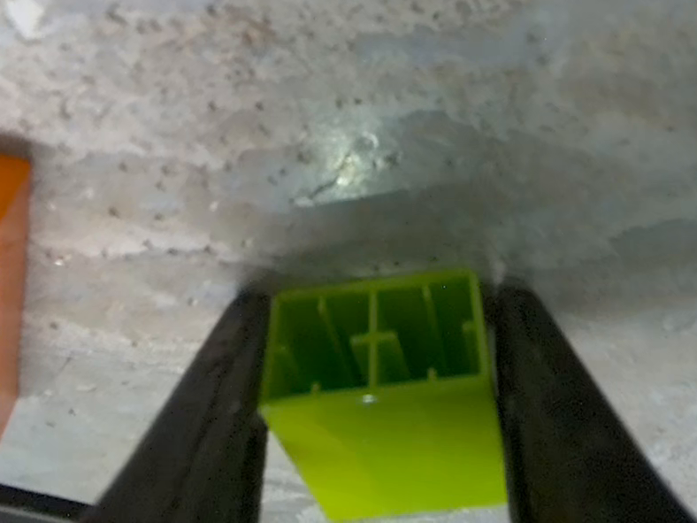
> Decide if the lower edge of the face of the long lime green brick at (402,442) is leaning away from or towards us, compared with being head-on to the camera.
away from us
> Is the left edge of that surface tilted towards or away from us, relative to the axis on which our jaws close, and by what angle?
1° towards us
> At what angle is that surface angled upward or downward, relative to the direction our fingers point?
4° downward
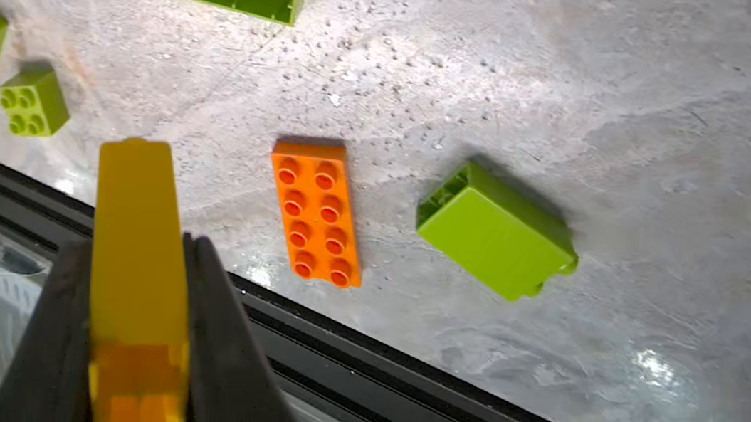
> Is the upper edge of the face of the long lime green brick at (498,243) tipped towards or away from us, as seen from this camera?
towards us
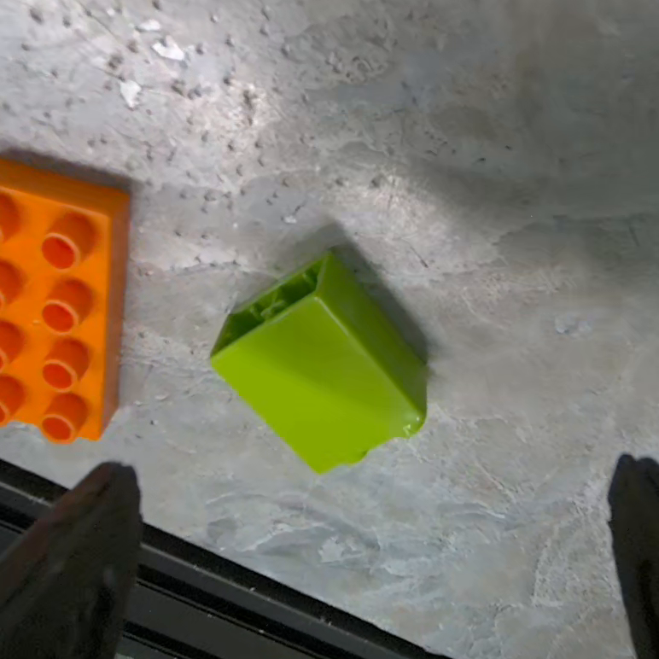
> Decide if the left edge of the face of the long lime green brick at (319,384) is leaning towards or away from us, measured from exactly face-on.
away from us
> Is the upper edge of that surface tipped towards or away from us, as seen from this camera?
towards us
